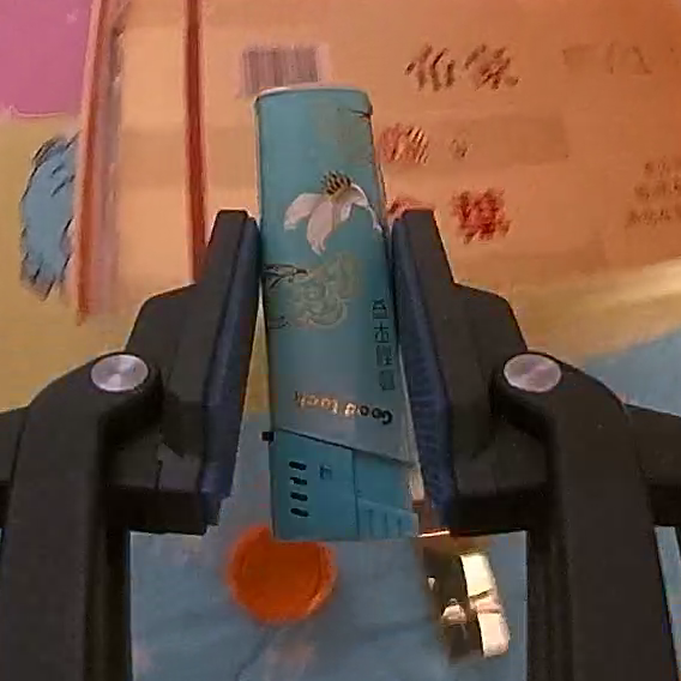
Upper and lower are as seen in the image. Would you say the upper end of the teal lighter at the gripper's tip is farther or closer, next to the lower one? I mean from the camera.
Farther.

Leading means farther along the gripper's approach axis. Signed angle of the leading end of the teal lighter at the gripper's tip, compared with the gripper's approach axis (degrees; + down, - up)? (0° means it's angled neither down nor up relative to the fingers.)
-41

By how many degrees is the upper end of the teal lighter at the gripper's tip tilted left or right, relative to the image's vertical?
Left by 6°.

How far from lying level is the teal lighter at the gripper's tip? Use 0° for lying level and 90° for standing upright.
8°.

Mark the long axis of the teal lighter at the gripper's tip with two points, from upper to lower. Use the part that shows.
(306,84) and (352,542)

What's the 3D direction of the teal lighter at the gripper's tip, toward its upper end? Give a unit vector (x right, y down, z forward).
[-0.10, -0.98, 0.19]

